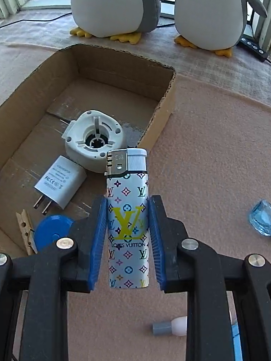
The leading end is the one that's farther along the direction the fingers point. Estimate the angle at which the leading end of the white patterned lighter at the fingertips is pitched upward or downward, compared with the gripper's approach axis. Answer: up by 62 degrees
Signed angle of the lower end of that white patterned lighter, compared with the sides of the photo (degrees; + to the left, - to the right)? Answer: -2
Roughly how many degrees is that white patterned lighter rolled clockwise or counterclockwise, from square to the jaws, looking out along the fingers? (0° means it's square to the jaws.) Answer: CCW by 3 degrees
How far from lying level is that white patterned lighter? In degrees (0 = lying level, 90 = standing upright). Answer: 18 degrees
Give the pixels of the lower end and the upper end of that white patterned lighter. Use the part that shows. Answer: <130, 288> and <124, 148>
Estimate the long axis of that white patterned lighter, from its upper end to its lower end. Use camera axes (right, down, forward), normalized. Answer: [0.05, 1.00, -0.06]
